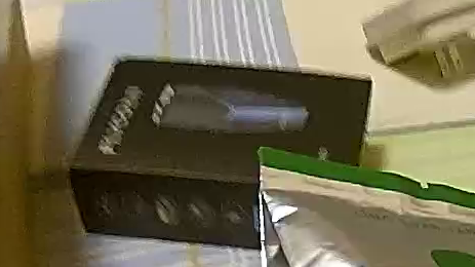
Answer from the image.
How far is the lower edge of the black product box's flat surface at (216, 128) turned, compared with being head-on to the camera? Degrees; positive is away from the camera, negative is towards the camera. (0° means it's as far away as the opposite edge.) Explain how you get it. Normal (right, down, forward): x=-0.02, y=-0.73, z=-0.68
Result: -47
